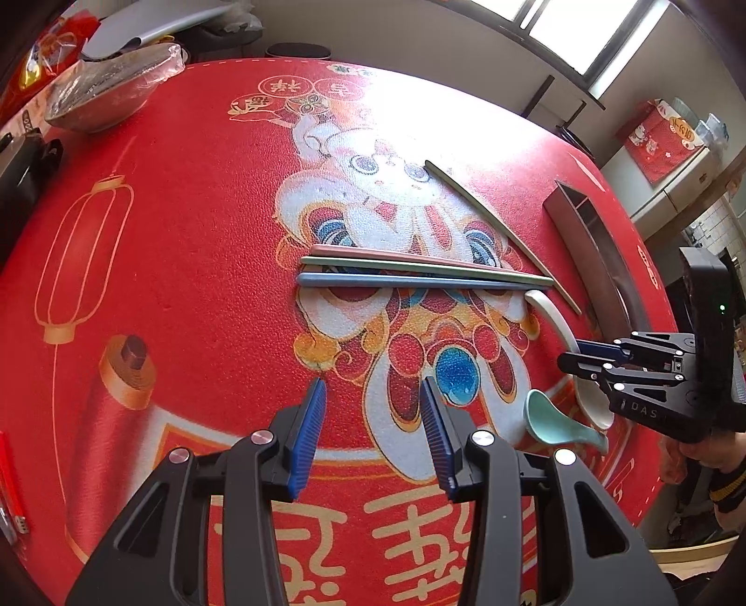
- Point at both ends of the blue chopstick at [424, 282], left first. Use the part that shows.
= [296, 280] and [550, 288]
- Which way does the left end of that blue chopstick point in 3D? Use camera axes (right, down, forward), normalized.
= x=-0.95, y=0.00, z=-0.31
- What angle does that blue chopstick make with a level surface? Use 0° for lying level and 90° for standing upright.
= 0 degrees
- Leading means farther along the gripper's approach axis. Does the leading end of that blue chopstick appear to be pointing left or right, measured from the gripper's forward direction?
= right
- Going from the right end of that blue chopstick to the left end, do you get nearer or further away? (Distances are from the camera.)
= nearer
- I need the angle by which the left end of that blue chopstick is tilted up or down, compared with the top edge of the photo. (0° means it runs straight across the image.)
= 2 degrees up
